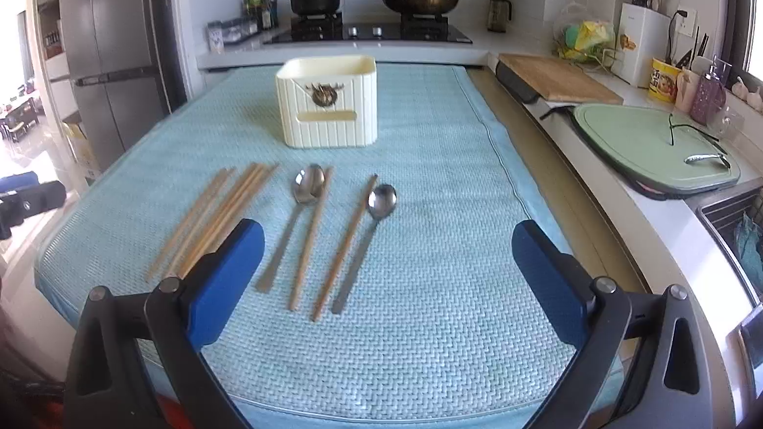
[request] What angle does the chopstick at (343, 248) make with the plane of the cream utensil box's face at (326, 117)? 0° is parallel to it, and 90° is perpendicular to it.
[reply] 73°
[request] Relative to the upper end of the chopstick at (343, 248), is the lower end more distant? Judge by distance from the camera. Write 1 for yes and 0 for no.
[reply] 0
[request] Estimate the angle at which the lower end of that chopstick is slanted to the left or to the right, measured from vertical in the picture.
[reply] left by 23°
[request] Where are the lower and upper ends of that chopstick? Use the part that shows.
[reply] (312, 321) and (374, 174)
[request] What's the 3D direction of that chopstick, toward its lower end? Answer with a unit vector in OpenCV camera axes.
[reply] [-0.22, 0.67, -0.71]
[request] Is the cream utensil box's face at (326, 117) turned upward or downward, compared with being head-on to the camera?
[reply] down
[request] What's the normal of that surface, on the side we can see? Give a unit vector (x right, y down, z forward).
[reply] [0.07, 0.70, -0.71]
